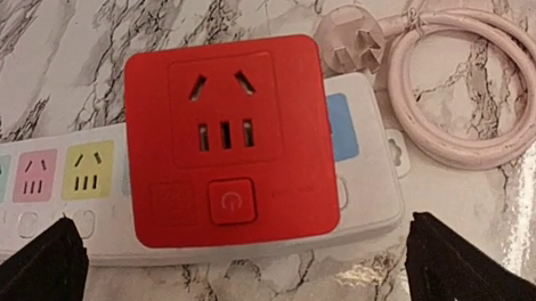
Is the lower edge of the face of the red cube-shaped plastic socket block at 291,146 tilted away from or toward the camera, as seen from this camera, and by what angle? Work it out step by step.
Normal (right, down, forward): [0.00, -0.02, -1.00]
Result: 2 degrees toward the camera.
